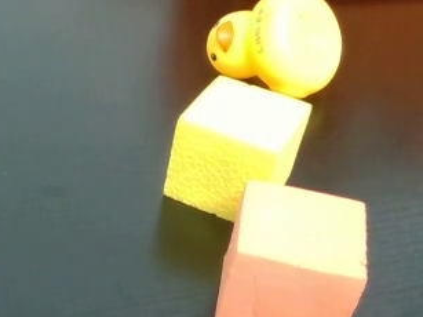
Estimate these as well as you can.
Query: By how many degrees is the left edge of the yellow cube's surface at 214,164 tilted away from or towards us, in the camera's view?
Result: Away from us by 26°
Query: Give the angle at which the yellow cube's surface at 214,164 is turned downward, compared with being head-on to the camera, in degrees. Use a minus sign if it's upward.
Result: 31
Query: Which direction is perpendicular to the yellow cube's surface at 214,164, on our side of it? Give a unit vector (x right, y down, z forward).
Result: [-0.39, 0.47, -0.80]
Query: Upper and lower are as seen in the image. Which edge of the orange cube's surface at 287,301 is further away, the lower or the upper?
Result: The lower edge
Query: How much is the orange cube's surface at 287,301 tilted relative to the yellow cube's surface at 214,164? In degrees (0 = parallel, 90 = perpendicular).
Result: 14°
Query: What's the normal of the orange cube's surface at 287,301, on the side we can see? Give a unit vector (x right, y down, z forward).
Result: [-0.15, 0.50, -0.85]
